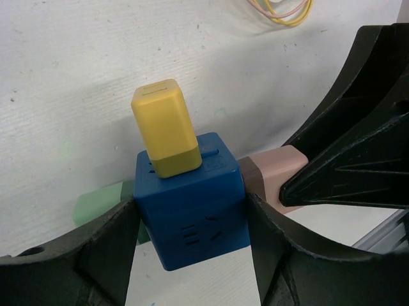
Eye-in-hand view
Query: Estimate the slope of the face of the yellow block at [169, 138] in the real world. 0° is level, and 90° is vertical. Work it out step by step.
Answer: Normal (right, down, forward): (0.21, 0.33, -0.92)
Up: (0.37, 0.04, -0.93)
Result: 19°
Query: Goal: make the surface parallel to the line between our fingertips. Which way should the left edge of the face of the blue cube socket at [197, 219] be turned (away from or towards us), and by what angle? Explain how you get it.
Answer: Normal (right, down, forward): (0.18, 0.31, -0.93)
Line between the fingertips: (1.00, 0.00, 0.00)
Result: turn it 11° away from us
